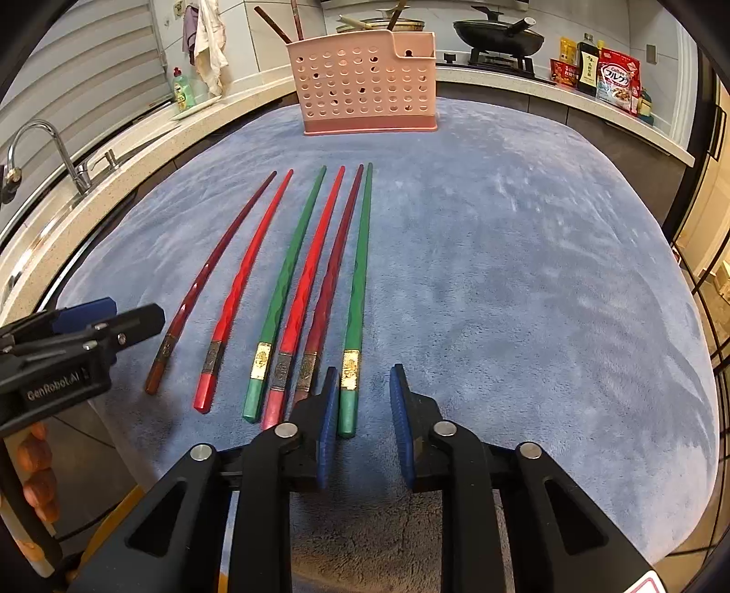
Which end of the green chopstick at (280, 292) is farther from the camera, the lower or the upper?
upper
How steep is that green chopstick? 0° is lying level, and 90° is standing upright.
1°
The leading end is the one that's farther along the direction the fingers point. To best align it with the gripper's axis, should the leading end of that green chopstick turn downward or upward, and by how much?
turn it 37° down
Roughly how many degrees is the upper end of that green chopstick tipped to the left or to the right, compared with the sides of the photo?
17° right
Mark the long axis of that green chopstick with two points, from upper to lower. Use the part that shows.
(325, 166) and (249, 422)
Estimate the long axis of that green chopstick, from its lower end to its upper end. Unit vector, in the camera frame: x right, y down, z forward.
x=0.04, y=-0.76, z=0.64
